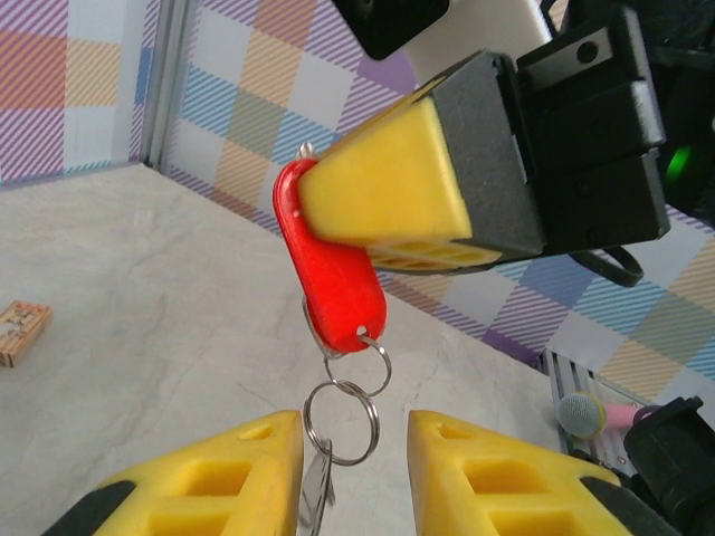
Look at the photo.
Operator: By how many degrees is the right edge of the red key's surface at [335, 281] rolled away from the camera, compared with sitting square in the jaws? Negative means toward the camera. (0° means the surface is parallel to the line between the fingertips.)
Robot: 36
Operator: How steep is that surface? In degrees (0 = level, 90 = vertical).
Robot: 47°
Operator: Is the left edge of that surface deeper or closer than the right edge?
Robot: closer
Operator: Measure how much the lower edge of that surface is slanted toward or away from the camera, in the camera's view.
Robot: 8° toward the camera
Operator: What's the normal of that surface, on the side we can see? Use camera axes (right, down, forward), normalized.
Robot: (0.60, -0.14, -0.79)
